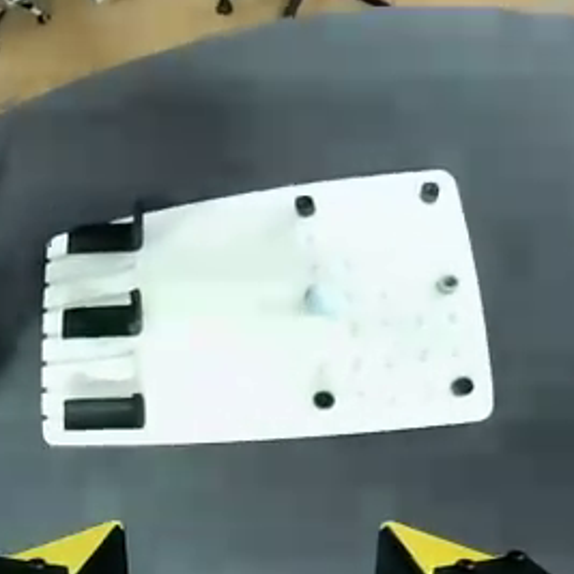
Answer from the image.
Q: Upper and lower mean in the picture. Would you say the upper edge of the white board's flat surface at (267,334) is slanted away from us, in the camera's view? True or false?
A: True.
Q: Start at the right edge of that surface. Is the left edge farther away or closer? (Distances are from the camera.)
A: Farther away.
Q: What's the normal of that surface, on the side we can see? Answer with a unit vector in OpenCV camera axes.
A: [-0.16, -0.29, -0.94]
